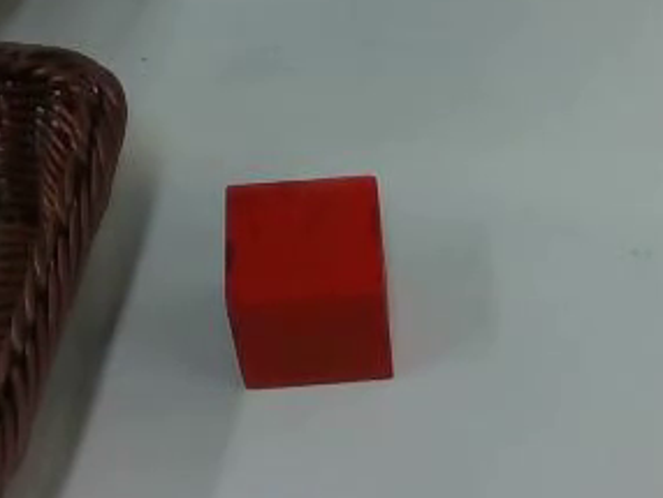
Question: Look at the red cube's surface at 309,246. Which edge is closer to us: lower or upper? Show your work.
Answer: Normal (right, down, forward): (-0.09, -0.62, -0.78)
Result: The lower edge.

